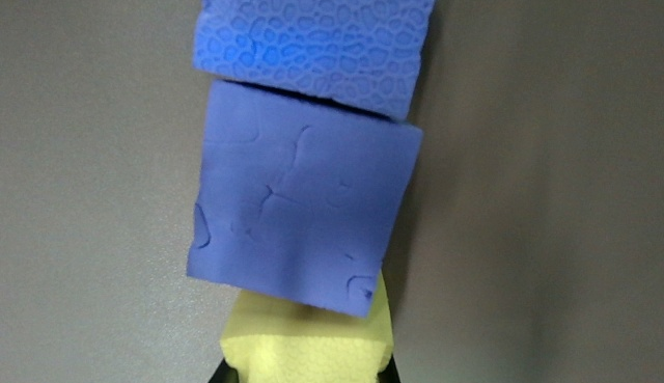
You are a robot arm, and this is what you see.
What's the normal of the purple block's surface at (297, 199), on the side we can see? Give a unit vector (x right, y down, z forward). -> x=-0.03, y=0.26, z=-0.97
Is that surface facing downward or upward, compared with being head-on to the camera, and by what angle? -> down by 16 degrees
